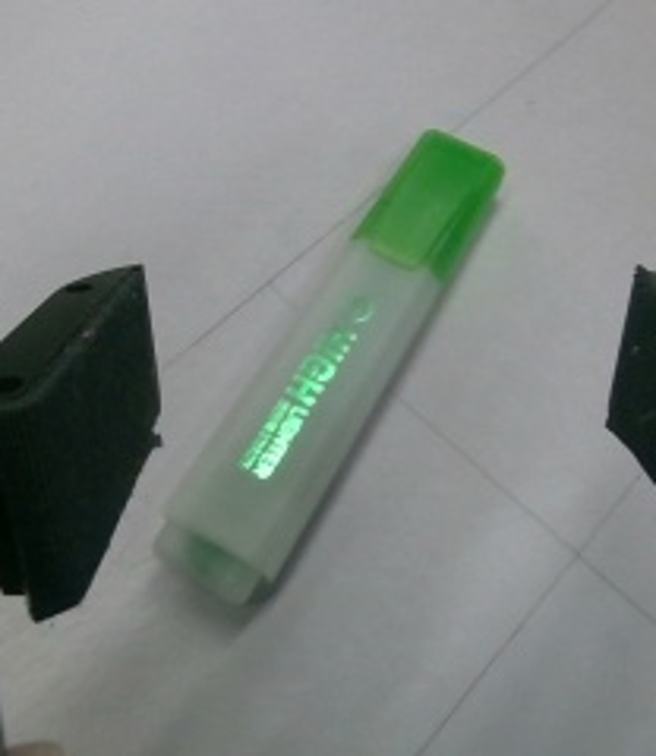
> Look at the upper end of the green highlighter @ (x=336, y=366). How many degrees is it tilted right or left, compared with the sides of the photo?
right by 32 deg
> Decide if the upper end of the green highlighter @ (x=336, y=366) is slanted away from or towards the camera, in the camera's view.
away
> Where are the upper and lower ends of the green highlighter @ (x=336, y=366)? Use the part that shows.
(x=475, y=143) and (x=199, y=587)
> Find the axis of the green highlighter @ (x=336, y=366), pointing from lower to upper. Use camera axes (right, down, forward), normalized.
x=0.49, y=-0.79, z=0.37
